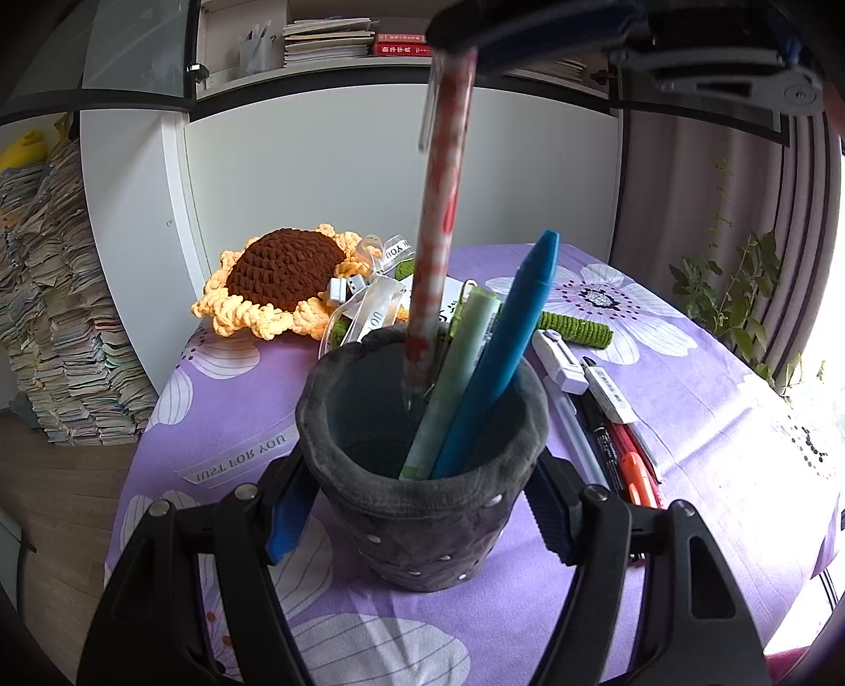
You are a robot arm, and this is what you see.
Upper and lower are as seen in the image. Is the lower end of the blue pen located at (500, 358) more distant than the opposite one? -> Yes
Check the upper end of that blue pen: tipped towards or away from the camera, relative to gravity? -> Away
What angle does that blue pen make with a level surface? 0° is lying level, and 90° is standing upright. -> 70 degrees
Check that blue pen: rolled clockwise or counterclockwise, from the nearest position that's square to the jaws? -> Clockwise
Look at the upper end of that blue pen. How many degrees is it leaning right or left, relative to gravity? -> 17 degrees right
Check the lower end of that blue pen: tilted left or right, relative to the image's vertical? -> Left
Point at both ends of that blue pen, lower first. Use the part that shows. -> (438, 481) and (553, 231)
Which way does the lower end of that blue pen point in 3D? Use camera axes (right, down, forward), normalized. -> [-0.29, 0.86, 0.43]
